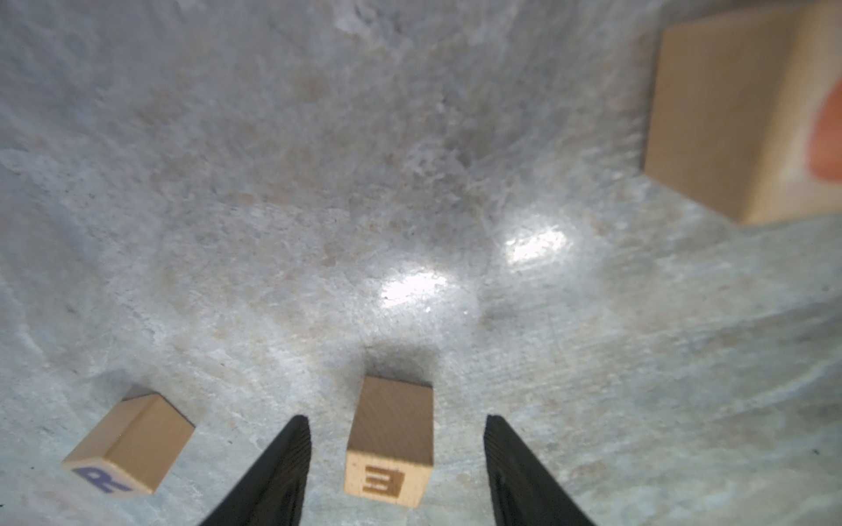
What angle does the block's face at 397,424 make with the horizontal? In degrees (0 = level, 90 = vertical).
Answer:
89°
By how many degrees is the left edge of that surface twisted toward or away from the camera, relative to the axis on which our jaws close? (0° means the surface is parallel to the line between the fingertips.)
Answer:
7° toward the camera
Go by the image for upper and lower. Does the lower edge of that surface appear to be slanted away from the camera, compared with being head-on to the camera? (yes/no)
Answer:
No
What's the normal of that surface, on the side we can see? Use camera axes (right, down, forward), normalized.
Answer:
x=0.15, y=-0.85, z=-0.51
